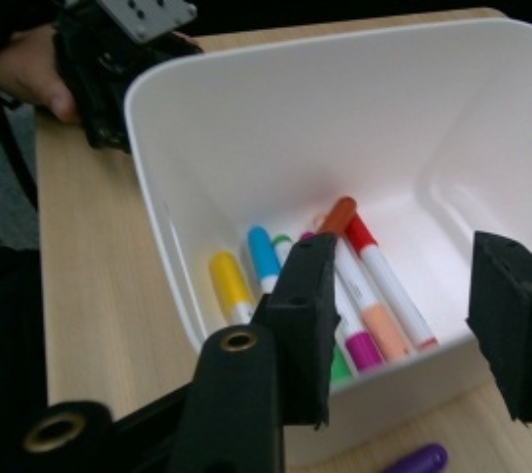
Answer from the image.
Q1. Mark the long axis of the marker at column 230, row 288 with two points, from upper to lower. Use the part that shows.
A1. column 217, row 253 and column 243, row 323

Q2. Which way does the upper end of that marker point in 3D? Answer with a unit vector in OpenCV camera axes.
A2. [-0.33, -0.77, 0.54]

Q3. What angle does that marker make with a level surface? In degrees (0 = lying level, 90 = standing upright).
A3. 3°

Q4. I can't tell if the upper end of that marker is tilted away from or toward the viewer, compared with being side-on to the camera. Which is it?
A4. Away

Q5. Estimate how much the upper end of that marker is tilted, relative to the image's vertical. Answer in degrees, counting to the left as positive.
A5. 20

